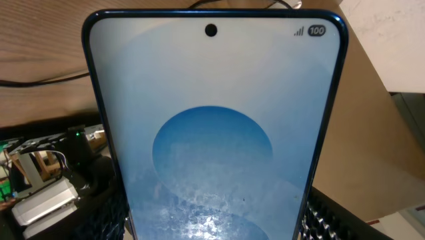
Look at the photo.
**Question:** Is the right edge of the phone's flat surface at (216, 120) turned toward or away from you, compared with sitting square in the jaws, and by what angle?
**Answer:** 2 degrees toward me

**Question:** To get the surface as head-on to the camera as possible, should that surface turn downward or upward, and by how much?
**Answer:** turn it 24 degrees upward

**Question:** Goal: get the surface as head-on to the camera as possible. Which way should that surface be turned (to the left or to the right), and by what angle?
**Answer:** turn it 2 degrees to the right

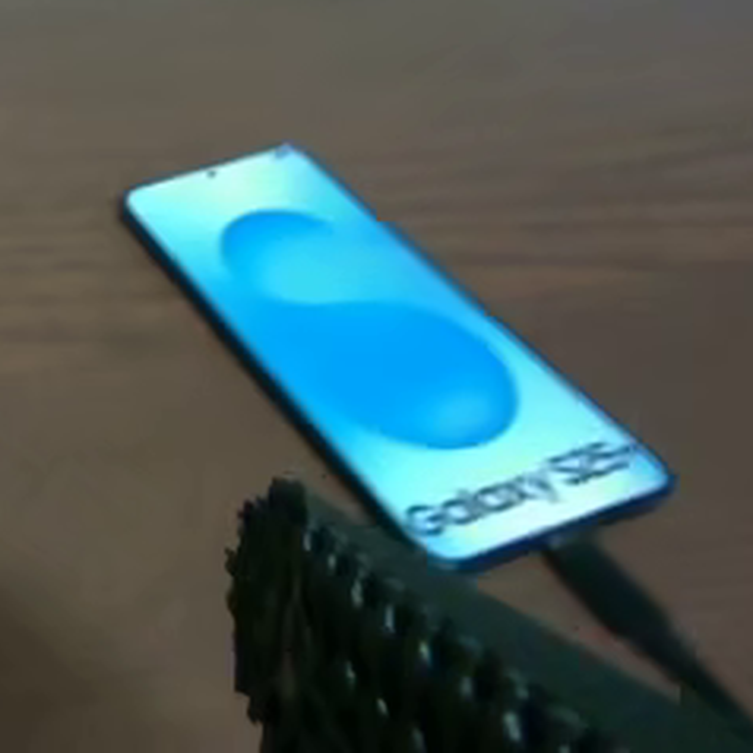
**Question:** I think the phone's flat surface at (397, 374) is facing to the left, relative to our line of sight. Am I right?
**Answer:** no

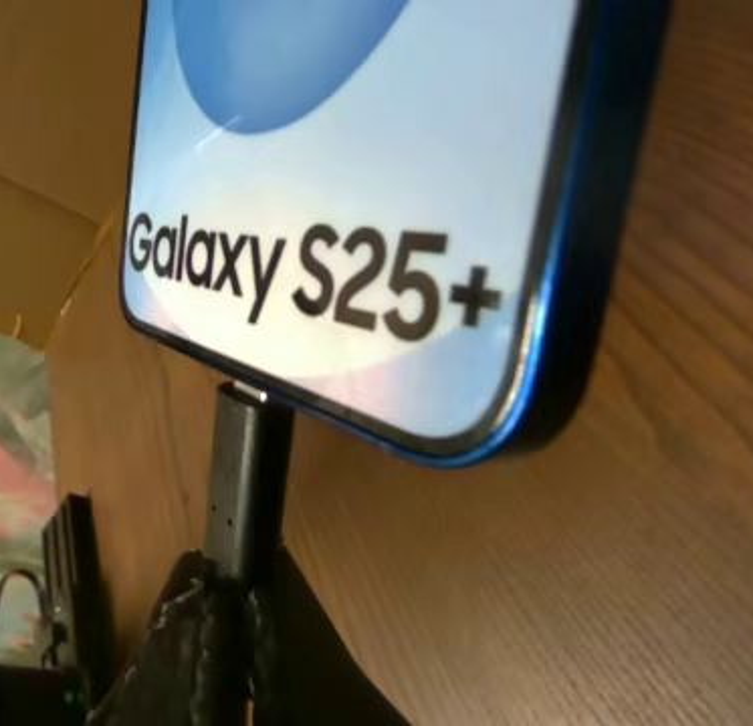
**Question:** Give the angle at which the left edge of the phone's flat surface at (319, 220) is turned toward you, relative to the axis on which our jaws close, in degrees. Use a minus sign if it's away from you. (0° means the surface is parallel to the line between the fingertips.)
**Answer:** -54

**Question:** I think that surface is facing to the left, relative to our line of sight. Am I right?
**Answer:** yes

